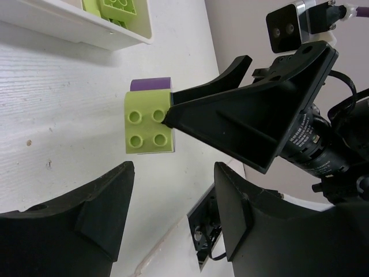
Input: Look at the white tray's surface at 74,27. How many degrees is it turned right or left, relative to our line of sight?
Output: right by 2°
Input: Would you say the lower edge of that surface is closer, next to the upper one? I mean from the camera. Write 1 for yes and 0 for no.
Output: 0
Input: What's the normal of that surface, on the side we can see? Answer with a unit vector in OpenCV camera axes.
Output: x=0.07, y=0.99, z=0.10
